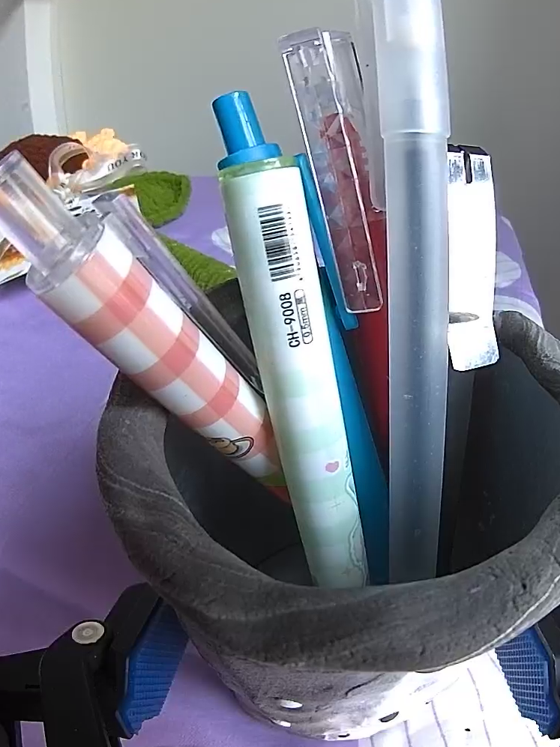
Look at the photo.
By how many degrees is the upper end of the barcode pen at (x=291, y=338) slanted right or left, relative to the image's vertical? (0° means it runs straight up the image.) left by 11 degrees
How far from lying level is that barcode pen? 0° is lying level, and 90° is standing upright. 62 degrees
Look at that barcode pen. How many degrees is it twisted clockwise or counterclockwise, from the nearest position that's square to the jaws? counterclockwise by 10 degrees
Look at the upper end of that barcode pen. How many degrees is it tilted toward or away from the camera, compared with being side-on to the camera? toward the camera by 13 degrees
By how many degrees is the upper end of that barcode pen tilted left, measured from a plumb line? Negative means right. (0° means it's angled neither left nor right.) 13
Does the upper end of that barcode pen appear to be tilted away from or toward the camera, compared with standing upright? away from the camera
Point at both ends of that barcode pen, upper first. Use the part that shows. (x=244, y=89) and (x=345, y=589)
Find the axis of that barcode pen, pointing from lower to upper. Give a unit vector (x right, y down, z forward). [-0.21, -0.95, -0.23]
